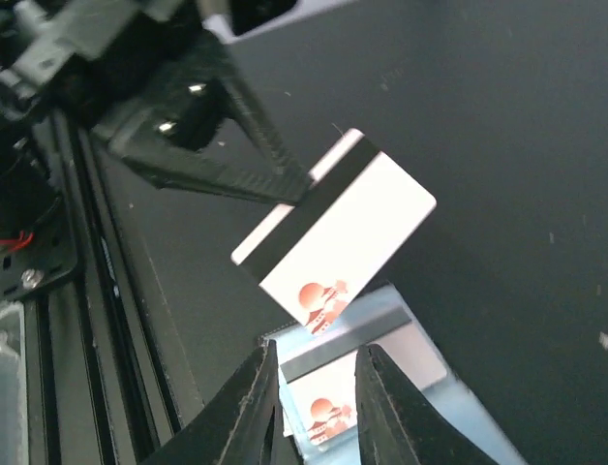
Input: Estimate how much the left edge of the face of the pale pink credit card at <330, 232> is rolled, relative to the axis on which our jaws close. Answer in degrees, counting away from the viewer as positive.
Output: -3
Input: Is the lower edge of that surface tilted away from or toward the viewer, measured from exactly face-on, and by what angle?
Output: toward the viewer by 9°
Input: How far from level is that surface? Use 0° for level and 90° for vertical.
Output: 34°
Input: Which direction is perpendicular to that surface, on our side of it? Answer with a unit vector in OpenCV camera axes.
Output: [0.02, -0.16, -0.99]
